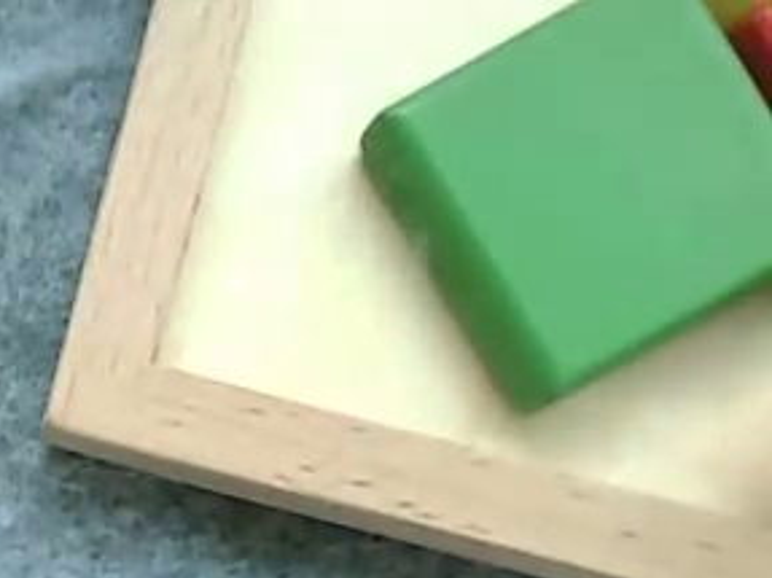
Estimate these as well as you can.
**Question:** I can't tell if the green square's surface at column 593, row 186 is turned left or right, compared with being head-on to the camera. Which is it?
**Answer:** Right.

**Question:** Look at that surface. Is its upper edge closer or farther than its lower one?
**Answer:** Farther.

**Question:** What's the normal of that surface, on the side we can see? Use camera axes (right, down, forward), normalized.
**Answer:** x=0.29, y=-0.33, z=-0.90

